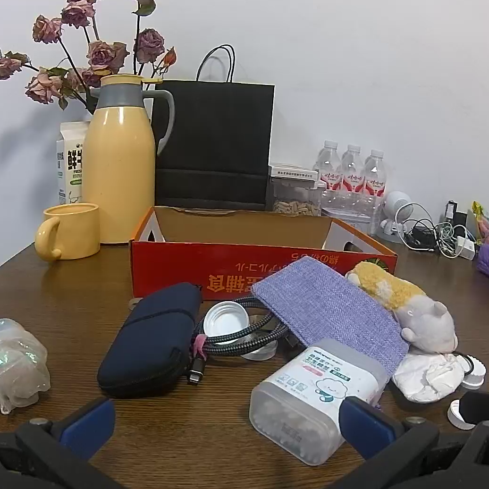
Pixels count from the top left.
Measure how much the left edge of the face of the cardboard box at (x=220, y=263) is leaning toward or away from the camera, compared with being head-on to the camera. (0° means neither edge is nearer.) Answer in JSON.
{"direction": "toward", "degrees": 5}

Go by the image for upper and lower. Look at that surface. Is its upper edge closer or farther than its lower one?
closer

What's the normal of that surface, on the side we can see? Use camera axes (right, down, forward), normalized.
x=0.14, y=0.32, z=-0.94

